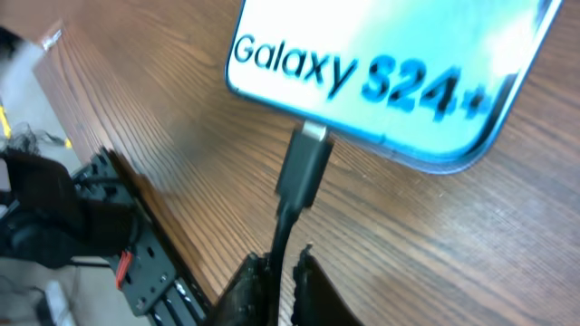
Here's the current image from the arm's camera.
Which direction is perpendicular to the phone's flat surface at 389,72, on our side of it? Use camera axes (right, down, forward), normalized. [-0.47, -0.04, -0.88]
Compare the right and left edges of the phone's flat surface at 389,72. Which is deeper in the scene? left
